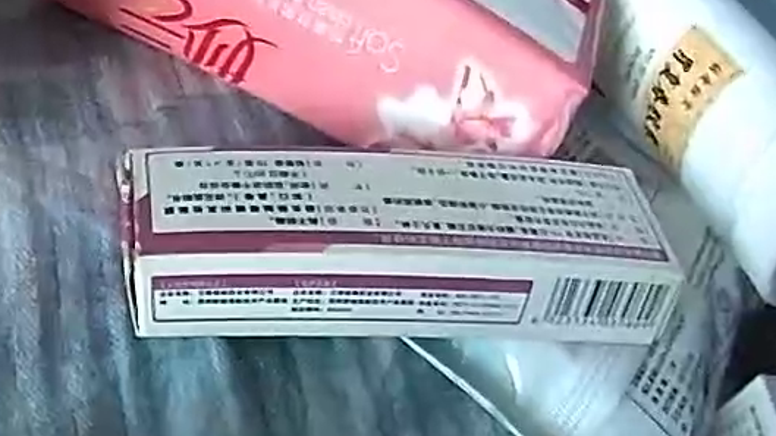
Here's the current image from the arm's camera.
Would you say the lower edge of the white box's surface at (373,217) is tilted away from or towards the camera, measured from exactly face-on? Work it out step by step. Normal (right, down, forward): (0.19, -0.72, -0.66)
Result: towards the camera
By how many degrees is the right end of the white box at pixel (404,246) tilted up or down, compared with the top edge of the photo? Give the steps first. Ends: right (680,260); left (122,249)
Result: down by 1°
